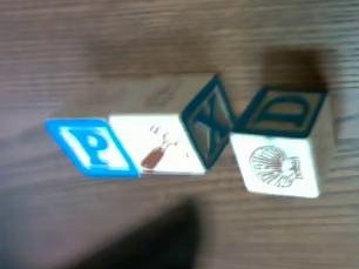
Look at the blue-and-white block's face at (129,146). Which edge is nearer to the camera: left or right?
right
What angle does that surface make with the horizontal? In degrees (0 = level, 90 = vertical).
1°
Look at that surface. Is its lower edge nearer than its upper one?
no
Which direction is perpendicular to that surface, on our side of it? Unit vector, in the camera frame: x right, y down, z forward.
x=-0.49, y=0.63, z=-0.60
